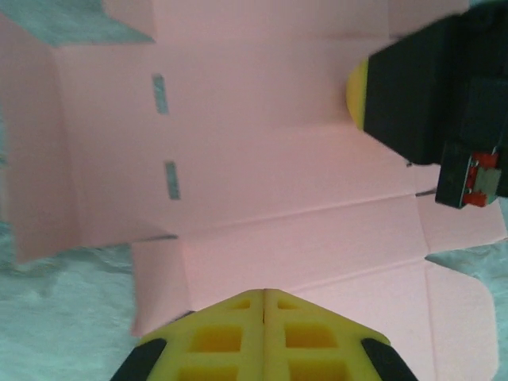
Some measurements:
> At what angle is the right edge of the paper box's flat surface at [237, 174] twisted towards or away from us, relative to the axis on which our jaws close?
15° away
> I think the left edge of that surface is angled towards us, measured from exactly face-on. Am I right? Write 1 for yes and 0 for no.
1
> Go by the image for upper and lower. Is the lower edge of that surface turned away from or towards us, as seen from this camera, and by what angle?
5° towards
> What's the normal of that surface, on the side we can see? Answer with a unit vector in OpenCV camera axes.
(0.24, -0.04, -0.97)
